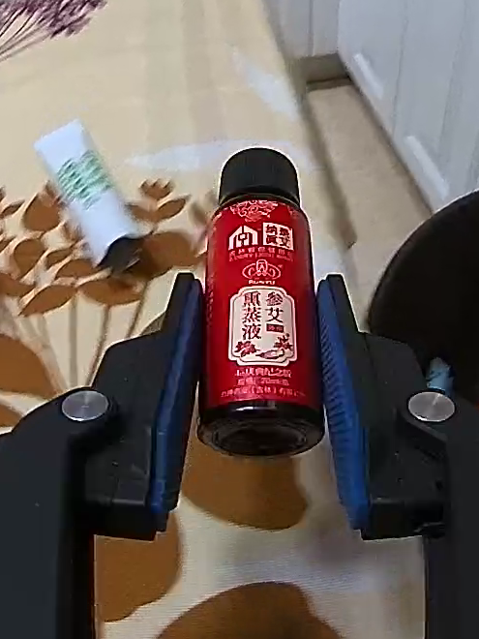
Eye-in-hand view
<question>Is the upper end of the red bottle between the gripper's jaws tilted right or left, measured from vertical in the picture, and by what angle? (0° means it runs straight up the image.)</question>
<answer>1° right</answer>
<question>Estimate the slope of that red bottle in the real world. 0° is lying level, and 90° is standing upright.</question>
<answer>4°</answer>
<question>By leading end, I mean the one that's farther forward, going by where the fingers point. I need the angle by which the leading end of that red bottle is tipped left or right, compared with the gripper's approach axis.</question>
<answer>1° right</answer>
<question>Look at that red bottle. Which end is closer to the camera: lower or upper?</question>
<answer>lower</answer>
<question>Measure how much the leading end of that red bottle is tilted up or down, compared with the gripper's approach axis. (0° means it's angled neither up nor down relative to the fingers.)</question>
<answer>29° up</answer>
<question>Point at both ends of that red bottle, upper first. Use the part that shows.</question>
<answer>column 263, row 147 and column 256, row 455</answer>
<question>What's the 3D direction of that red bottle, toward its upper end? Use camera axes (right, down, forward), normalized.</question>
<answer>(0.04, -0.87, 0.49)</answer>
